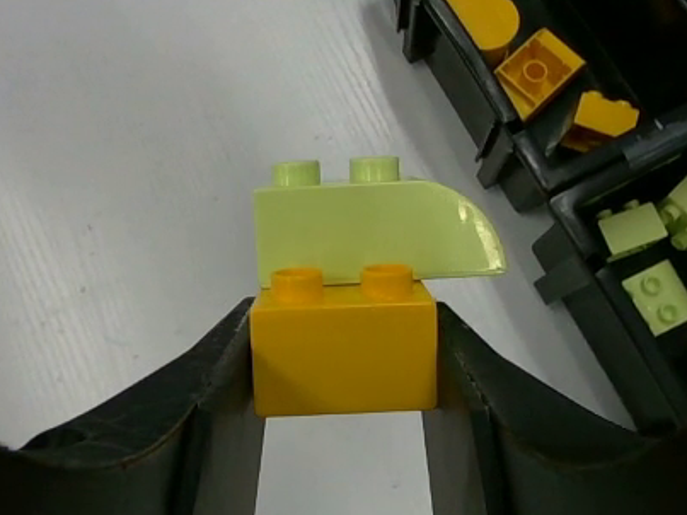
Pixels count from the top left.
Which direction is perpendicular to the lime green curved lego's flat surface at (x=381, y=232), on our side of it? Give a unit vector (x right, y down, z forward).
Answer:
(0.01, 0.11, -0.99)
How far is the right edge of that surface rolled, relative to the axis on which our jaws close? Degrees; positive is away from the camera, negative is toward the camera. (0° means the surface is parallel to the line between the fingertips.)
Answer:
2
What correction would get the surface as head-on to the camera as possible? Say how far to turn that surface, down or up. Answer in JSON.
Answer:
{"turn": "up", "degrees": 4}
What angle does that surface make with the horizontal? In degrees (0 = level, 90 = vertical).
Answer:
19°
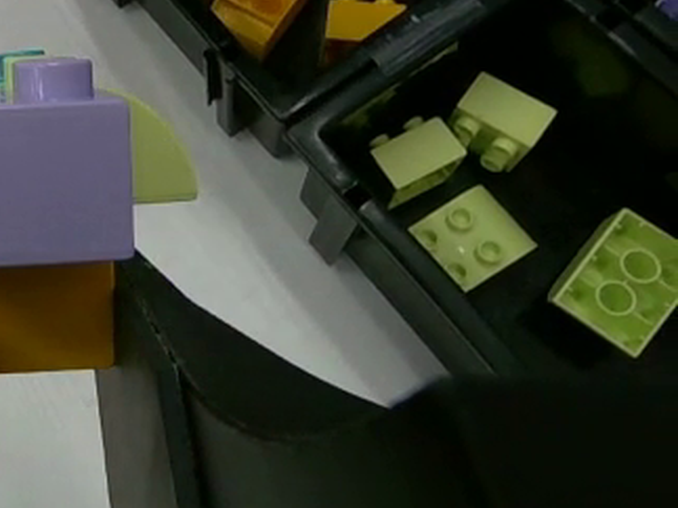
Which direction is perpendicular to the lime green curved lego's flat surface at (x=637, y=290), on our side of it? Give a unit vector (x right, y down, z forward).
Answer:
(0.09, -0.25, -0.96)
